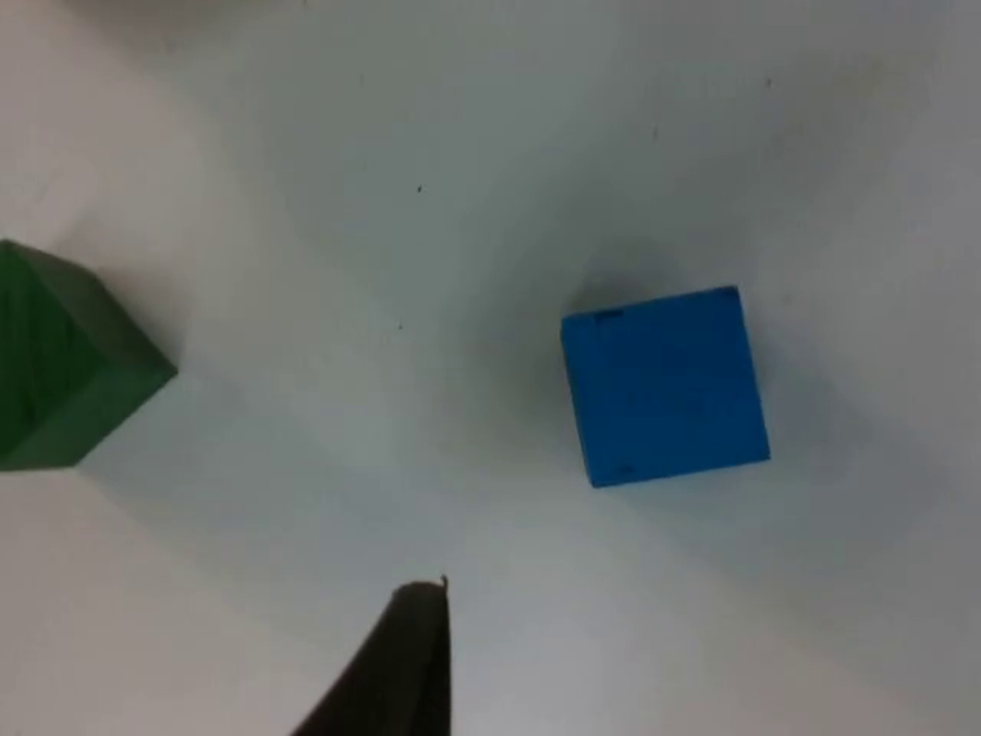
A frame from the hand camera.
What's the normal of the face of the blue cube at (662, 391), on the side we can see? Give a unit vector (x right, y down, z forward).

x=-0.07, y=-0.06, z=-1.00

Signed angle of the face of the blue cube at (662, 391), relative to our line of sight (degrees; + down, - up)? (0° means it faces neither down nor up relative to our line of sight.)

-2

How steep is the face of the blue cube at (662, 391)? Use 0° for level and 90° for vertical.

1°

